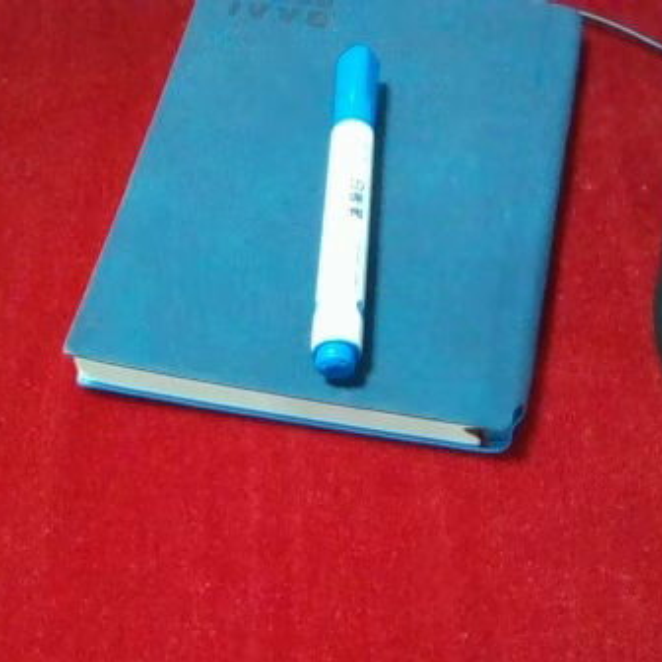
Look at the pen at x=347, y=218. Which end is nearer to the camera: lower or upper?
Lower.

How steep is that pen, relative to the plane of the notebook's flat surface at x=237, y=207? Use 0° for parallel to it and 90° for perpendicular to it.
1°.

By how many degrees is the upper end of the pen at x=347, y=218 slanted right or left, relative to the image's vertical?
Right by 4°.

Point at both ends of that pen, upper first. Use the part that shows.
x=358, y=45 and x=336, y=379

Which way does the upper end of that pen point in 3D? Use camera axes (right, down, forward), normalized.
(0.05, -0.80, 0.60)

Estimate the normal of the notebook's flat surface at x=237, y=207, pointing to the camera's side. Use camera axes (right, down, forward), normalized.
(0.02, -0.60, -0.80)

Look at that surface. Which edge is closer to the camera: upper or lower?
Lower.

